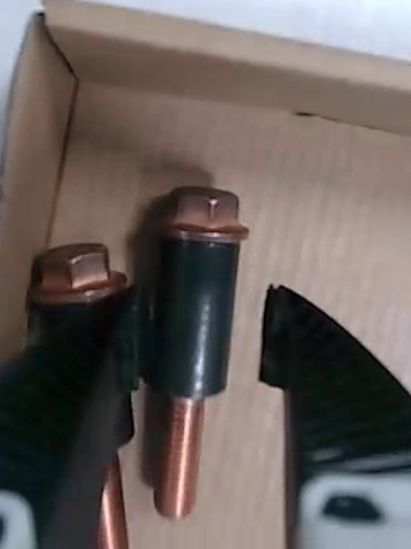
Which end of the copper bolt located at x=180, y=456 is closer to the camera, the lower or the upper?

upper

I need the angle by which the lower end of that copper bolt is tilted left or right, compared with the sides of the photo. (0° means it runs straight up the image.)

left by 9°

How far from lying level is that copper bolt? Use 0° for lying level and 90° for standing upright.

8°

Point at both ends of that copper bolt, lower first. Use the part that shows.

x=170, y=518 and x=189, y=397

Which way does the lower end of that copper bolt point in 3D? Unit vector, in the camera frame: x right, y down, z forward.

[-0.14, 0.92, 0.36]

